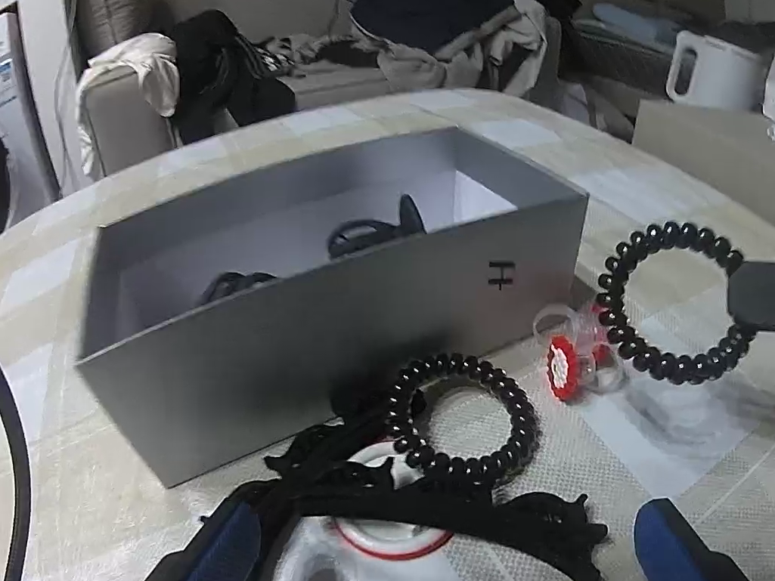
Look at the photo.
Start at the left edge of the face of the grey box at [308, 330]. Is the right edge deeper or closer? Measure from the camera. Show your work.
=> Normal (right, down, forward): [0.44, 0.49, -0.75]
Result: Deeper.
